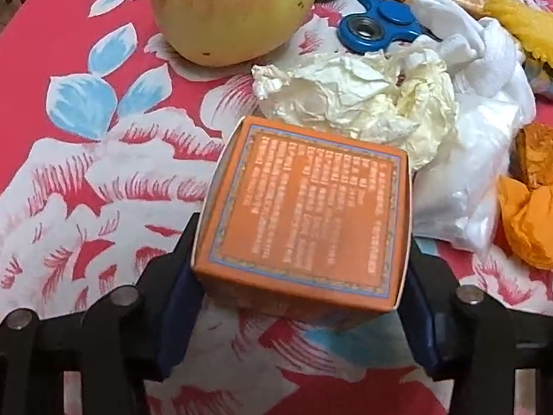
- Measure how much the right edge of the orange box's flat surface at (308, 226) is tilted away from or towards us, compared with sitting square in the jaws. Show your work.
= Normal (right, down, forward): x=0.03, y=-0.35, z=-0.94
Line between the fingertips: x=1.00, y=0.01, z=-0.05
Result: 4 degrees away
